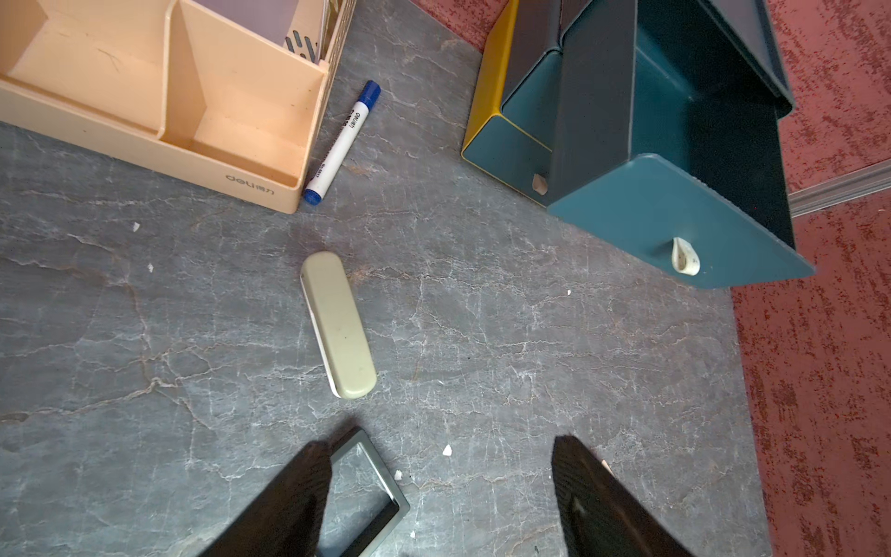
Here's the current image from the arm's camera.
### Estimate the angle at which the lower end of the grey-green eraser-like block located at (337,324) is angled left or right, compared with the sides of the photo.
15 degrees right

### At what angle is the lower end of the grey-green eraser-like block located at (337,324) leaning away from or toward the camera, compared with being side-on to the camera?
6 degrees toward

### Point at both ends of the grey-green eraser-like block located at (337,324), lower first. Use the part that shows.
(356,398) and (318,252)

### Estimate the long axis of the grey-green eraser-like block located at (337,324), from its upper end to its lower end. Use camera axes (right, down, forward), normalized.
x=0.32, y=0.94, z=-0.13

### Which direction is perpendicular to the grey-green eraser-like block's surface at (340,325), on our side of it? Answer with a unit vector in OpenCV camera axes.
x=0.41, y=-0.27, z=-0.87

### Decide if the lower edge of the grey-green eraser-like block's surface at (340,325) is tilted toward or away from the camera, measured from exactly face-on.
Toward

